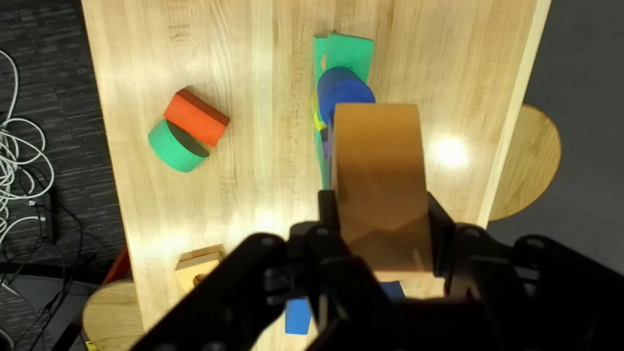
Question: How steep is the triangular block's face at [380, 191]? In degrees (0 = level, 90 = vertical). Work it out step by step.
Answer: Normal (right, down, forward): x=-0.03, y=-0.42, z=-0.91
Up: x=0.07, y=0.42, z=-0.90
Result: 50 degrees

